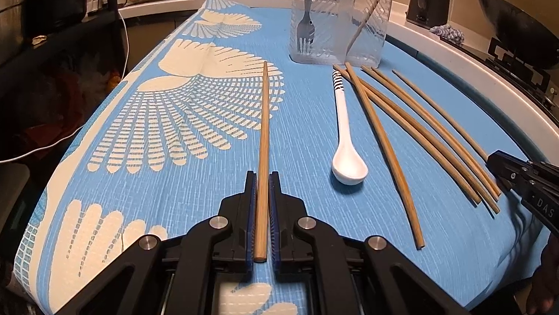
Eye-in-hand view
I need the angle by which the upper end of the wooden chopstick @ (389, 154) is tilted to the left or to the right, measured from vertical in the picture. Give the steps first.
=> Ends: upper (344, 63); lower (420, 248)
Result: To the left by 22°.
